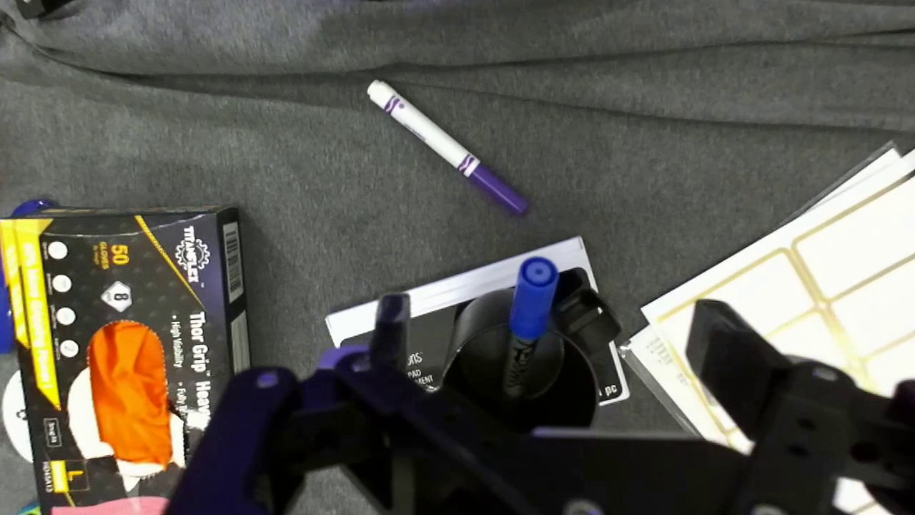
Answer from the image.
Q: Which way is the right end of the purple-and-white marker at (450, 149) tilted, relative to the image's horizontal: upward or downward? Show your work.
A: Ends: right (525, 211); left (370, 83)
Result: Down.
